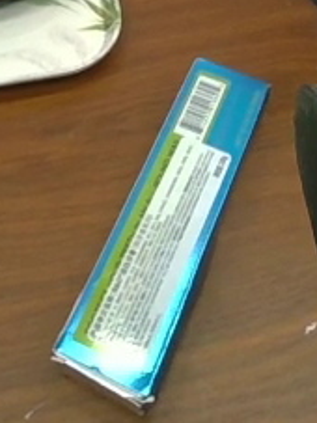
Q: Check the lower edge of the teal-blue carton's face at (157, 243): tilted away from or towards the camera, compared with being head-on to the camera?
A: towards the camera
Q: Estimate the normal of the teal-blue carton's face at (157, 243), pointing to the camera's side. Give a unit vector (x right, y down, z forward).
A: x=0.04, y=-0.41, z=-0.91
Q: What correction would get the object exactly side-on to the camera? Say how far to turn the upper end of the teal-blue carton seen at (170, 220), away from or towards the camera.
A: turn it towards the camera by 24 degrees
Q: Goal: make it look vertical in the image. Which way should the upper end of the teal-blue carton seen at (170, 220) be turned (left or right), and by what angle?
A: turn it left by 22 degrees
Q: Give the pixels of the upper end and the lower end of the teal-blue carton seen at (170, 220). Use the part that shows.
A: (232, 68) and (99, 391)
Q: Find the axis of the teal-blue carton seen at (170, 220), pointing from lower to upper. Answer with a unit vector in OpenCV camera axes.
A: x=0.38, y=-0.84, z=0.39
